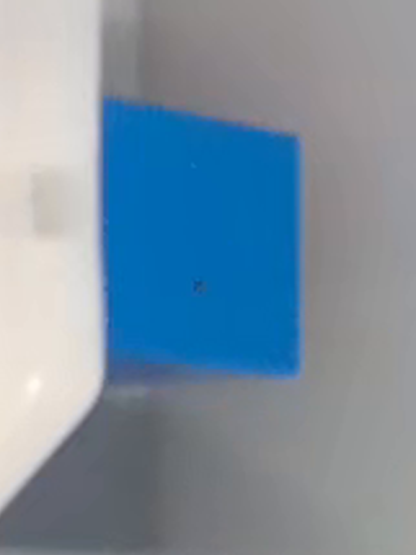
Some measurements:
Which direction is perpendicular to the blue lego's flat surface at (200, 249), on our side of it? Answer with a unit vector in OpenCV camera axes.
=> x=0.78, y=-0.08, z=-0.62
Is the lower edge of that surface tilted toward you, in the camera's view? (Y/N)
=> Y
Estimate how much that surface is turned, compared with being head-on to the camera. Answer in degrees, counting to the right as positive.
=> 52
